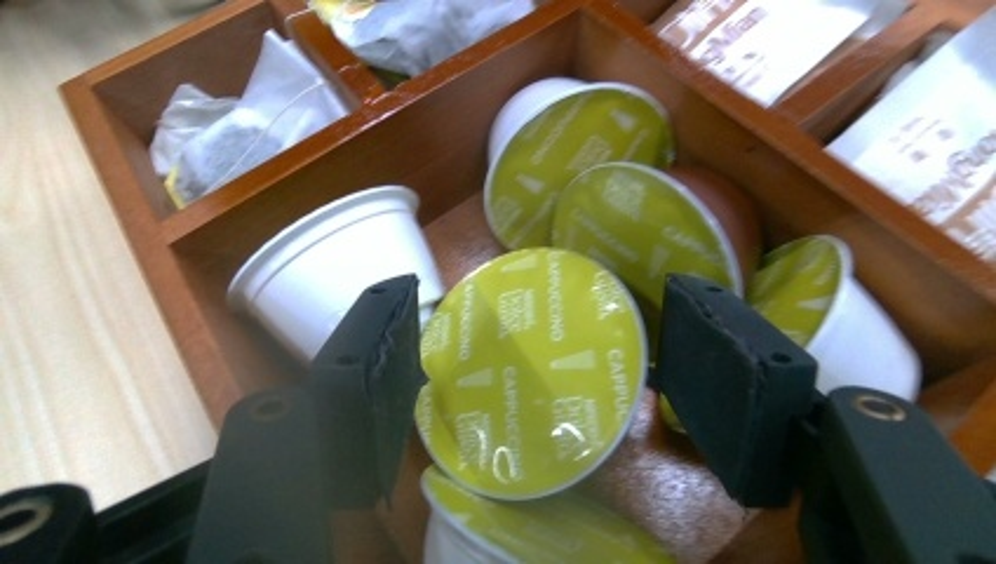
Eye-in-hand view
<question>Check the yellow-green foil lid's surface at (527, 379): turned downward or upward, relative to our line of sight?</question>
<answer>up</answer>
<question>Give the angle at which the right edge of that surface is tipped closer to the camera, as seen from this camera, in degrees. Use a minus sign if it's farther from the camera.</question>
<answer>23</answer>
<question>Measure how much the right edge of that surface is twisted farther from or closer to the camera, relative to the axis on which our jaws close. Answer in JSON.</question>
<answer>{"direction": "closer", "degrees": 26}</answer>
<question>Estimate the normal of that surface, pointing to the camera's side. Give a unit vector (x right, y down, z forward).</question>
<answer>(-0.43, -0.42, -0.80)</answer>
